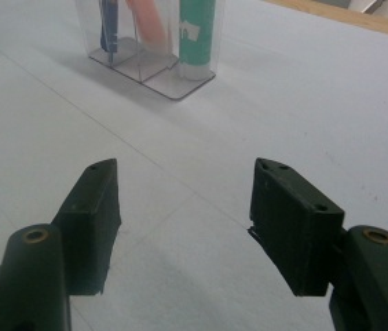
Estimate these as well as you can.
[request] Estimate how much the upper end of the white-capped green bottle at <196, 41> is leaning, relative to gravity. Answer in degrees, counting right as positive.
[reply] -1
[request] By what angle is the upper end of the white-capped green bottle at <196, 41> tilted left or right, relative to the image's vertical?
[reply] right by 1°
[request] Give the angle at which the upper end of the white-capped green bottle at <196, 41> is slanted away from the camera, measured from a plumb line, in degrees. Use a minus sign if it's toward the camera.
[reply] -3
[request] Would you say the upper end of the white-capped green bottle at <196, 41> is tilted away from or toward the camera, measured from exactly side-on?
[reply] toward the camera
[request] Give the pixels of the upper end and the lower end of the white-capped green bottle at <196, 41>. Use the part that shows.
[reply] <197, 0> and <195, 79>
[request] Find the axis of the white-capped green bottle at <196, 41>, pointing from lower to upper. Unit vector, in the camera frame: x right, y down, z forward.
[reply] x=0.02, y=-0.63, z=-0.77
